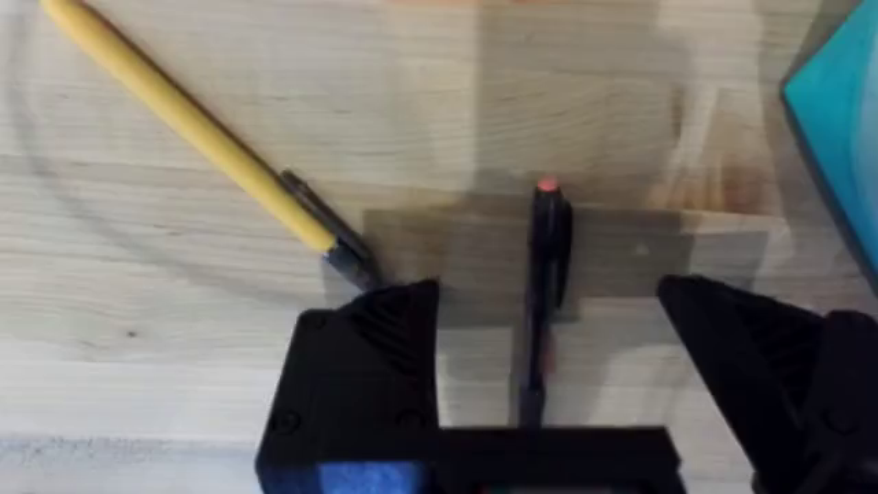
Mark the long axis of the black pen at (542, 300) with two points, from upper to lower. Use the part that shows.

(556, 178) and (528, 427)

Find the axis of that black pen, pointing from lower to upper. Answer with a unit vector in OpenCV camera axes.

[-0.01, -0.87, -0.49]

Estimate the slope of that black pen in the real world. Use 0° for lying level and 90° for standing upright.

2 deg

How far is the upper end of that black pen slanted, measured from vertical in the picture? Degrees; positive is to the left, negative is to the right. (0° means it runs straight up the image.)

-6

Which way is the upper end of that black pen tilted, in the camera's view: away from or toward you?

toward

